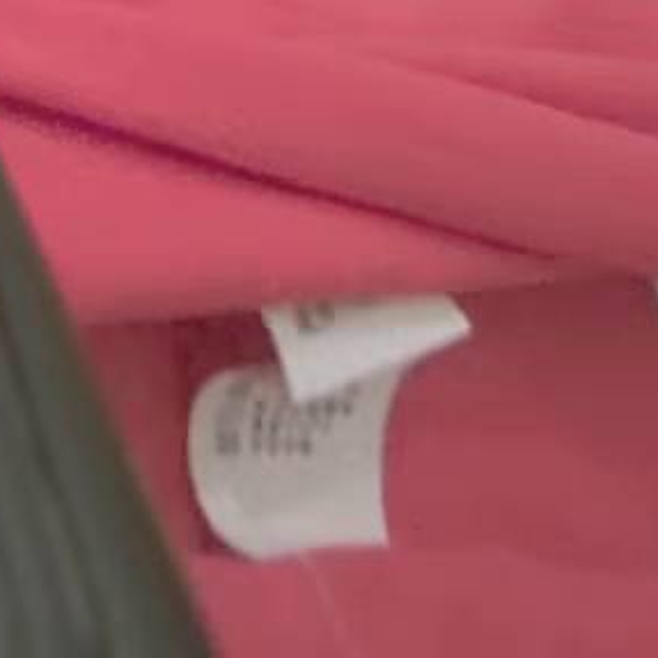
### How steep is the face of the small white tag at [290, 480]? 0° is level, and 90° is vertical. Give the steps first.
Normal (right, down, forward): [0.68, -0.01, -0.73]
Up: [0.64, -0.16, -0.75]
Result: 9 degrees

